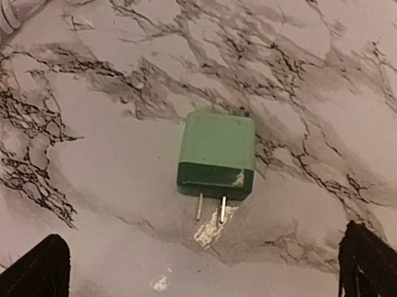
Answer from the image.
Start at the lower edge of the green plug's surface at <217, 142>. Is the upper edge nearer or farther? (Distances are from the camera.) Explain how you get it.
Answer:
Normal (right, down, forward): x=0.04, y=-0.38, z=-0.92
Result: Farther.
